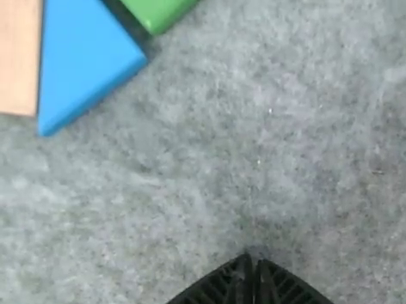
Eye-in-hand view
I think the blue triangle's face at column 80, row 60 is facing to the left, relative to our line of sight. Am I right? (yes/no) Yes
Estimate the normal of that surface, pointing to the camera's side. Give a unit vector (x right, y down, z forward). (-0.07, 0.01, -1.00)
